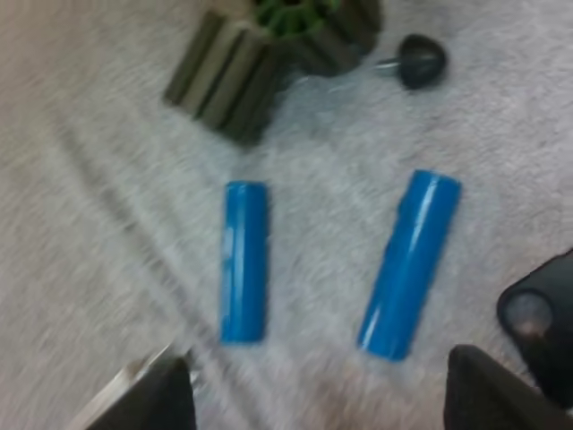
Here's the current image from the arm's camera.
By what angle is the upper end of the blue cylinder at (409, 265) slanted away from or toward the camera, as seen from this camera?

1 degree toward

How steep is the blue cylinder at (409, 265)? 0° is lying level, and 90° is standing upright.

0 degrees

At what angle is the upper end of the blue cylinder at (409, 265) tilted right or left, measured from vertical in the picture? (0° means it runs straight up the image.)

17 degrees right

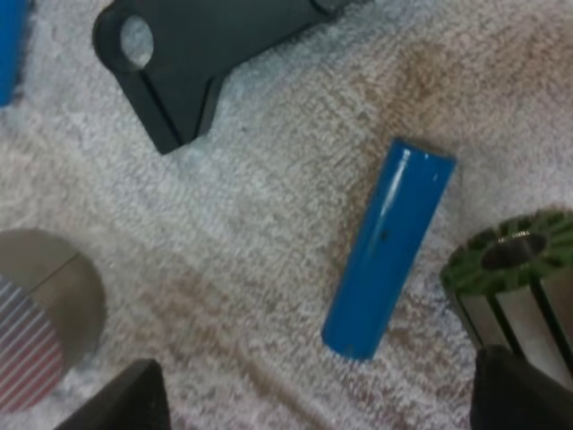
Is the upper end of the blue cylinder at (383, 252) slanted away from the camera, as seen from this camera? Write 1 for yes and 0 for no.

0

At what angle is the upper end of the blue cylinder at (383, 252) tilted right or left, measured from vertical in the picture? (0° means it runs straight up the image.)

21 degrees right

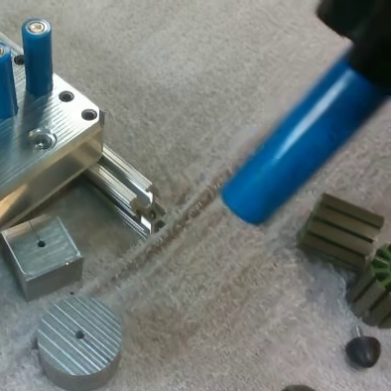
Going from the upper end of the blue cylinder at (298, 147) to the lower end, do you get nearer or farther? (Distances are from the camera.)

farther

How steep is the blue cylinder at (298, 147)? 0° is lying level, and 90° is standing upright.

58 degrees

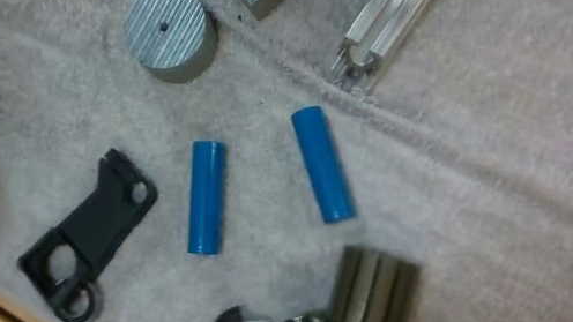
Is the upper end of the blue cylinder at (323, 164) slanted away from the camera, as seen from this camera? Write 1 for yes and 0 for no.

1

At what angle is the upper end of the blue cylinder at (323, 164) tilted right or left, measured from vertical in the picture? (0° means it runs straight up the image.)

16 degrees left

